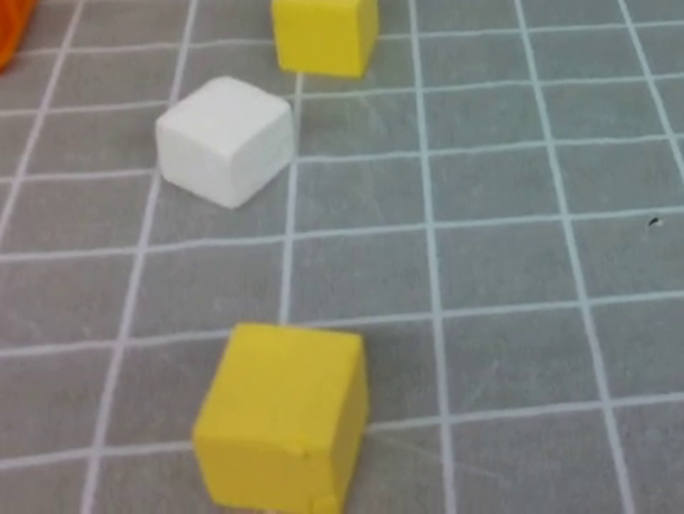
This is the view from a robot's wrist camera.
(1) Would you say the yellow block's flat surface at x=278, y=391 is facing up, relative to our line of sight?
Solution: Yes
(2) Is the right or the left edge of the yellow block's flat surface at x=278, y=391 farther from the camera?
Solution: The left edge
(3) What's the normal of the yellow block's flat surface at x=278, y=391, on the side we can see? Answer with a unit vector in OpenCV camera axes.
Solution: x=-0.07, y=-0.66, z=-0.75
